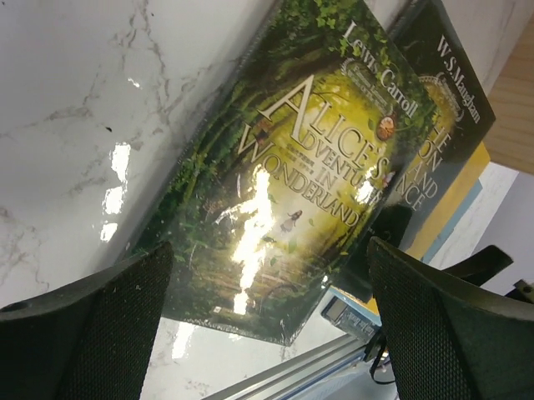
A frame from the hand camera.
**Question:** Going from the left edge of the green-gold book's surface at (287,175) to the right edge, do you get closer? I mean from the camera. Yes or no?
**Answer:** no

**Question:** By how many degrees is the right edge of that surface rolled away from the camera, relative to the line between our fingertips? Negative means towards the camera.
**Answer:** 28

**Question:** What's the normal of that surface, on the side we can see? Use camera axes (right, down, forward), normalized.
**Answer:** [0.45, 0.34, -0.83]

